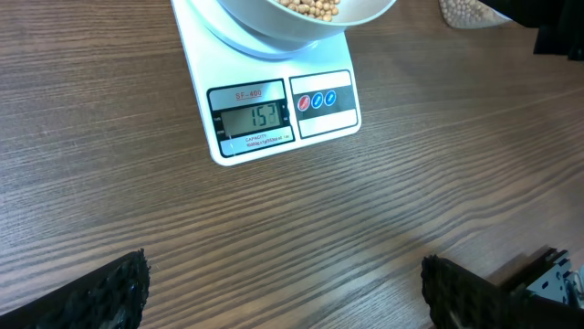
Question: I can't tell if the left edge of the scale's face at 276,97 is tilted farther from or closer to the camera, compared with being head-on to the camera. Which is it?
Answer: Closer.

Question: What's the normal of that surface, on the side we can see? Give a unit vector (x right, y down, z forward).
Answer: (0.44, 0.03, -0.90)

